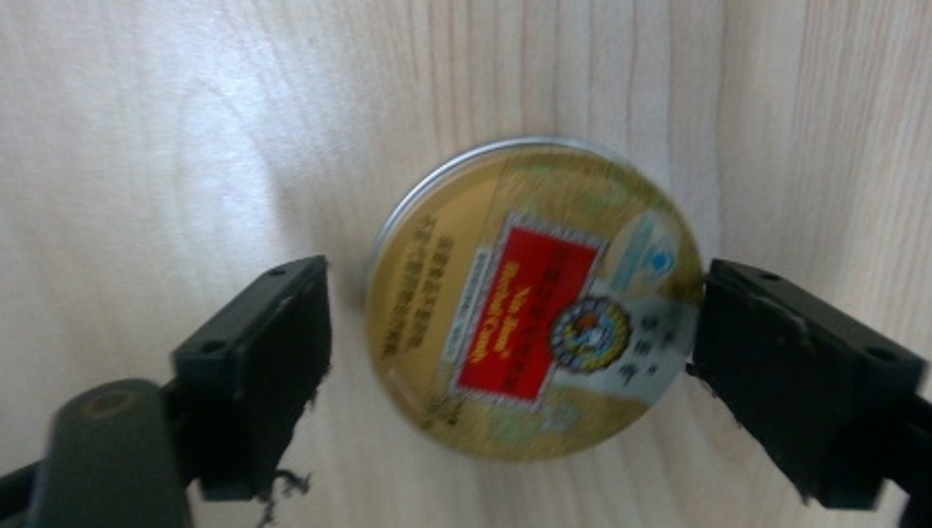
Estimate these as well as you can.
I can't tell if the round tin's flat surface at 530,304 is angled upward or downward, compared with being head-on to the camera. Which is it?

down

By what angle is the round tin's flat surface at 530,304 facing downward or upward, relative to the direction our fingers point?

3 degrees down

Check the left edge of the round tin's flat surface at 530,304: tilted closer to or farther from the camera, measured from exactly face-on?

closer

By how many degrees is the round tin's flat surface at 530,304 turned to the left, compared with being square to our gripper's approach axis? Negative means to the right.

-5

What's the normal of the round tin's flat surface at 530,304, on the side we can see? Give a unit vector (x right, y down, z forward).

[0.10, 0.36, -0.93]

